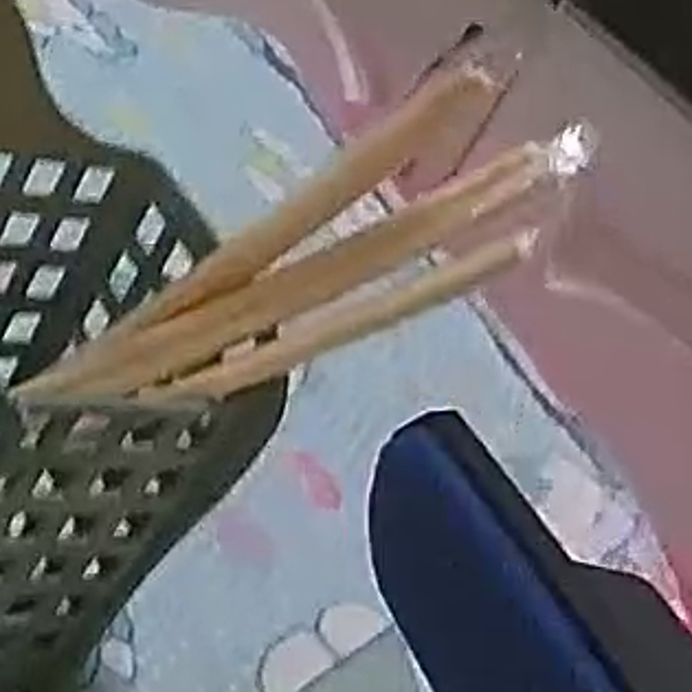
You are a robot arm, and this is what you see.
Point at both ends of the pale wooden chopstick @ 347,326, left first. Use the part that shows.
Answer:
148,409 and 541,236
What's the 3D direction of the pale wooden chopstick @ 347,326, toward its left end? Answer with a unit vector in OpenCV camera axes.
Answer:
(-0.89, 0.36, 0.27)
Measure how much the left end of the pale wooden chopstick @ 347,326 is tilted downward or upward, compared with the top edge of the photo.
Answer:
24 deg down
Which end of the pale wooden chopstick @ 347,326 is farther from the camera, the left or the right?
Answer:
left
